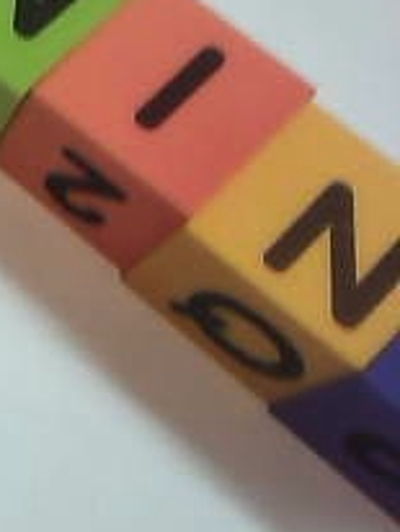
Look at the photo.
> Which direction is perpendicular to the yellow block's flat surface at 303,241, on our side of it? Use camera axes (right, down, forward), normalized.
[0.33, -0.29, -0.90]
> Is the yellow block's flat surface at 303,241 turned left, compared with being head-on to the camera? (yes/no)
no
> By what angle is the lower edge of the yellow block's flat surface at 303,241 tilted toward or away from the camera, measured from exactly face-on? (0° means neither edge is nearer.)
19° toward the camera
